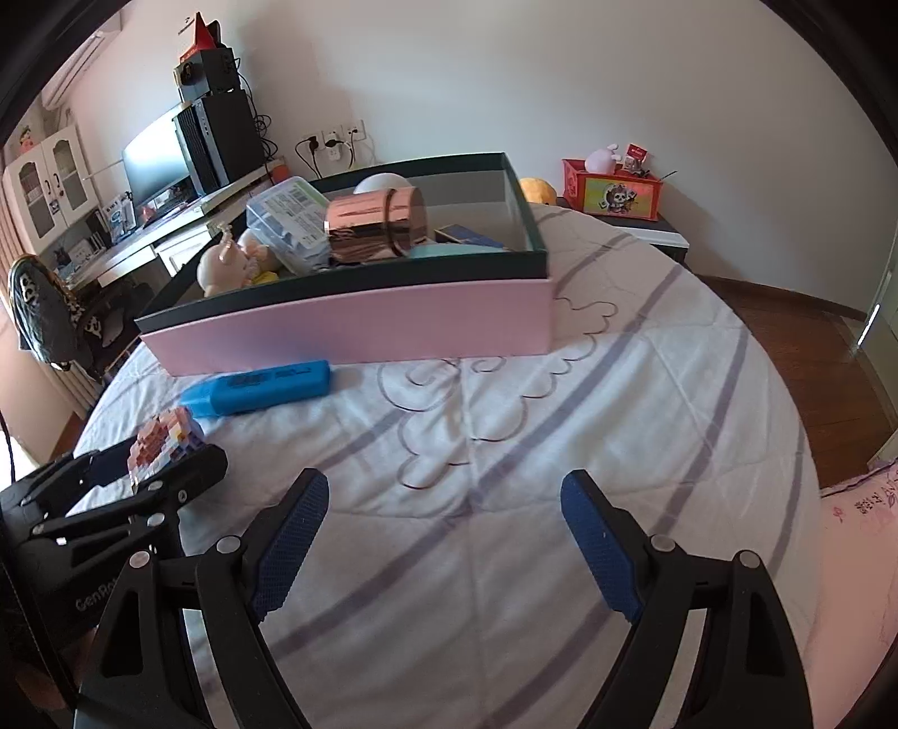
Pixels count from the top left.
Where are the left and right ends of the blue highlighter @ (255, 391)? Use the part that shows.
(181, 406) and (331, 376)
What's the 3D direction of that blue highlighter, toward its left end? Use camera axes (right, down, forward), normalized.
(-0.98, 0.17, -0.12)
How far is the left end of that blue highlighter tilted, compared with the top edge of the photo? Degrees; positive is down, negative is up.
12
